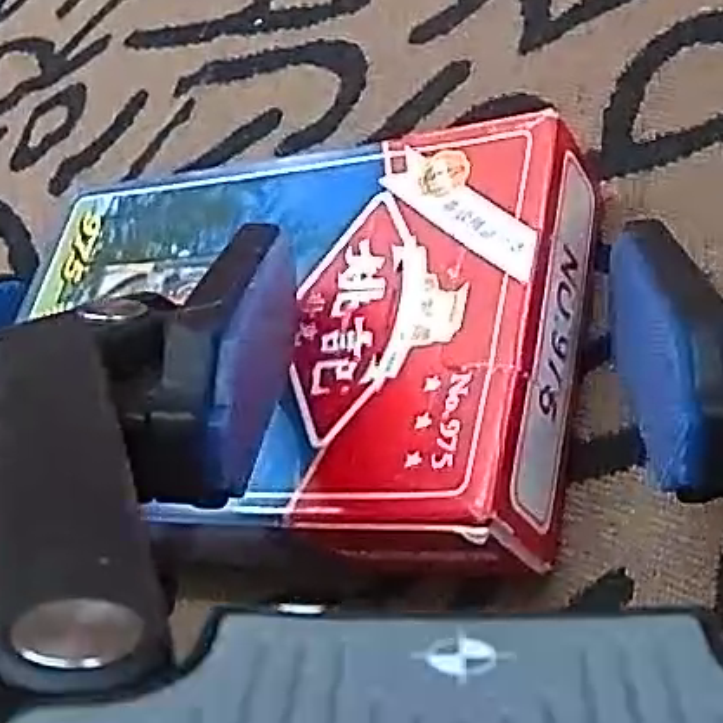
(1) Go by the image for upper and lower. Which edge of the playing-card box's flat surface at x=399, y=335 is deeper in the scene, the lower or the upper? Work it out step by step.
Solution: Normal (right, down, forward): [-0.46, -0.51, -0.73]
Result: The upper edge
